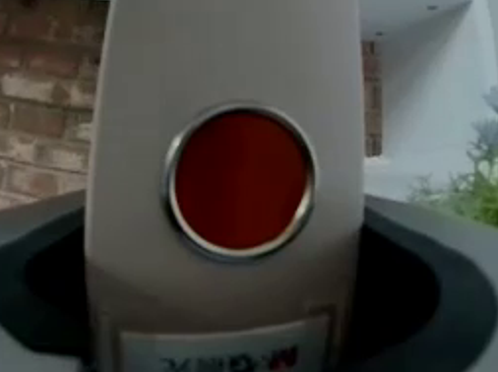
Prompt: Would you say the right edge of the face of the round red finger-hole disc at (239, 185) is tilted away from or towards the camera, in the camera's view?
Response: Away.

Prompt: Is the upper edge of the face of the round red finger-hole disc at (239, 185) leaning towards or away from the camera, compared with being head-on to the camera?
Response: Towards.

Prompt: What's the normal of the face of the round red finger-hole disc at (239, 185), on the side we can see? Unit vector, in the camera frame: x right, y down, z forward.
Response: x=0.27, y=0.28, z=-0.92

